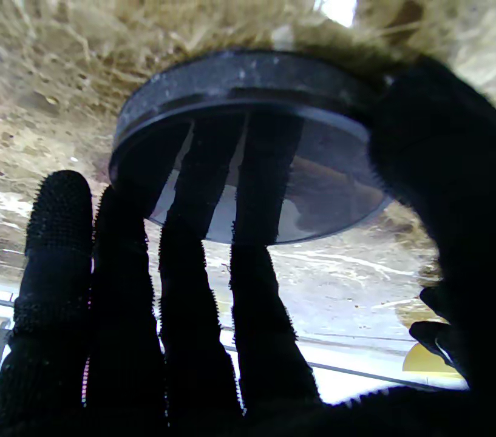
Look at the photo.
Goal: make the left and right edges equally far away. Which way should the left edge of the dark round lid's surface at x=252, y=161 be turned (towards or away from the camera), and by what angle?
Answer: turn it 3 degrees towards the camera
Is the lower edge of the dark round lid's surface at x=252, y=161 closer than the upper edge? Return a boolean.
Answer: false
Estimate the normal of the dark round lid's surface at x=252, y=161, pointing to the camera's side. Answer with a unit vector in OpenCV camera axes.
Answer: x=-0.05, y=0.89, z=-0.45
